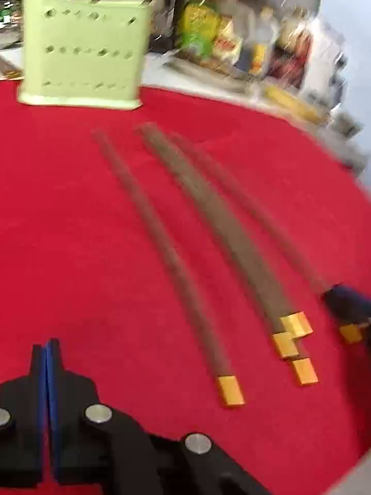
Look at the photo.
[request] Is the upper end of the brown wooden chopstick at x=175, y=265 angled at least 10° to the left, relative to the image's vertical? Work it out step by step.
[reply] Ends: upper x=96, y=132; lower x=235, y=408
Result: yes
